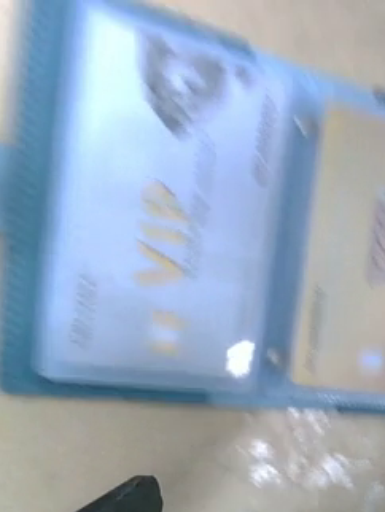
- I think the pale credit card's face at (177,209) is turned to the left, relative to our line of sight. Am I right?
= Nope
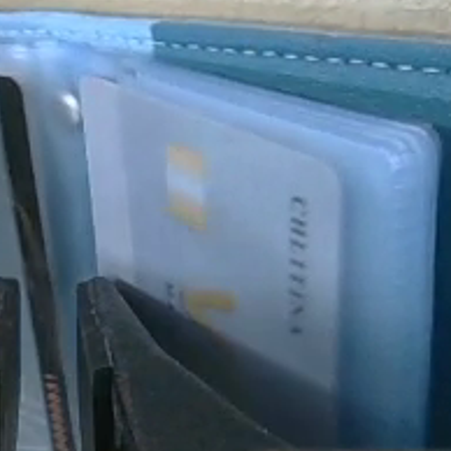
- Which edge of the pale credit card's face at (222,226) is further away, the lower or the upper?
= The lower edge
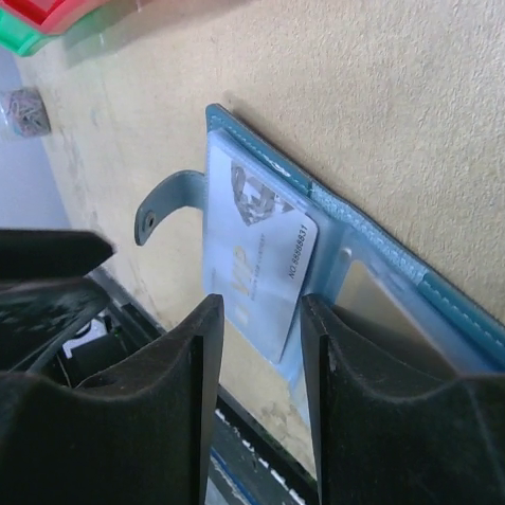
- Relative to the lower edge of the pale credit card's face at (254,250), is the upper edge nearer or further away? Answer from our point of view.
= Nearer
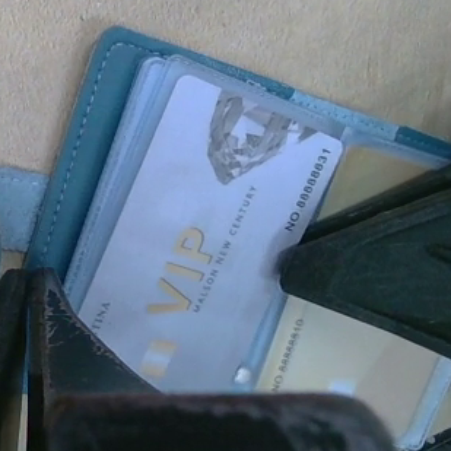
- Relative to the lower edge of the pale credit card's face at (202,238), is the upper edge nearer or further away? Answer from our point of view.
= Nearer
